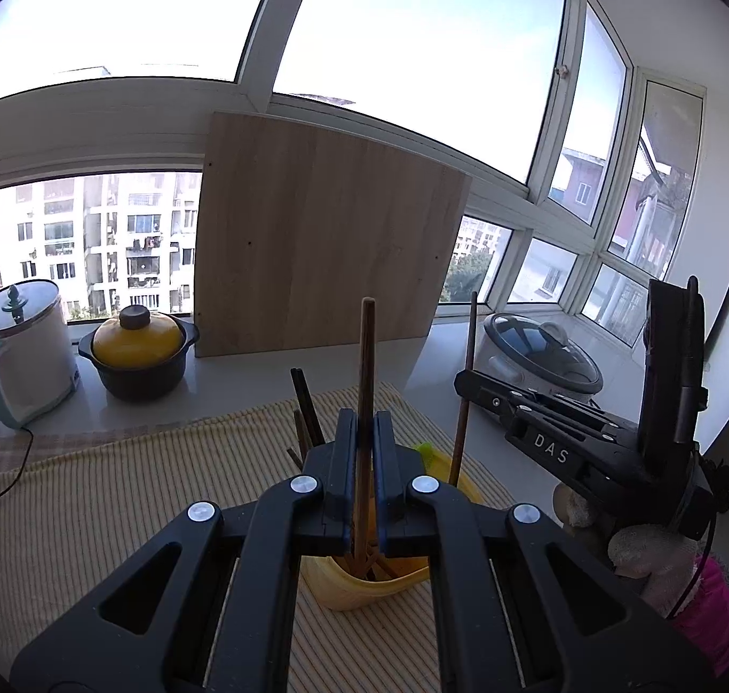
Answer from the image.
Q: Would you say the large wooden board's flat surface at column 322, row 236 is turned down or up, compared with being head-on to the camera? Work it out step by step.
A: Normal (right, down, forward): x=0.52, y=0.49, z=-0.70
Result: down
